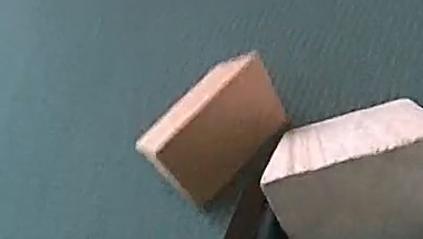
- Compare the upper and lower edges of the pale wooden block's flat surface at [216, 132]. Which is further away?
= lower
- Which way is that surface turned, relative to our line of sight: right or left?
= right
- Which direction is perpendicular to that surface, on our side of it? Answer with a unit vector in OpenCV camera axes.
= (0.58, 0.51, -0.63)
